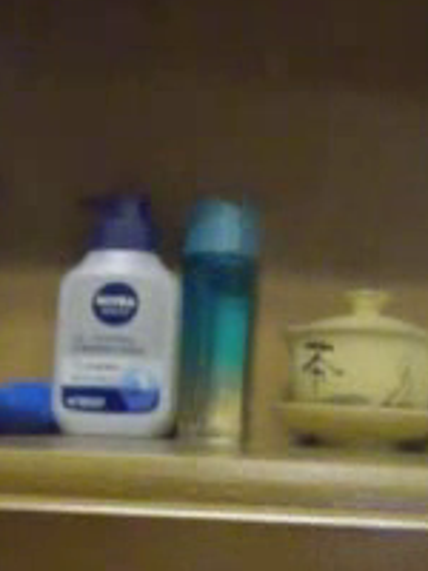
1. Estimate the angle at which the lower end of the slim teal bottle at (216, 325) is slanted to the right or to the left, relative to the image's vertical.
Left by 3°
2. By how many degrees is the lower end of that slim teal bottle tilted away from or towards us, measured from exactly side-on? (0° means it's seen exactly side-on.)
Towards by 5°
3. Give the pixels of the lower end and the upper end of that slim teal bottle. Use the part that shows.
(210, 449) and (224, 201)
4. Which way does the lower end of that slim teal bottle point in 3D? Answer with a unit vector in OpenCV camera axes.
(-0.04, 0.99, -0.14)
